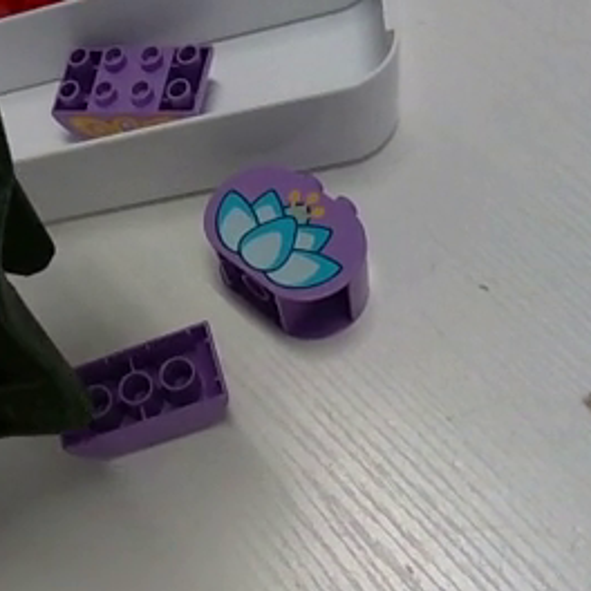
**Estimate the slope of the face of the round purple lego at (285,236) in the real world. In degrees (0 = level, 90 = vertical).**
1 degree

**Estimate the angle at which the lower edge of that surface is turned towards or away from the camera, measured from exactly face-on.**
Towards by 31 degrees

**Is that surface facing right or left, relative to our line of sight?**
Left

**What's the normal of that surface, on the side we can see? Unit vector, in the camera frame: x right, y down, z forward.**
(-0.12, -0.46, -0.88)

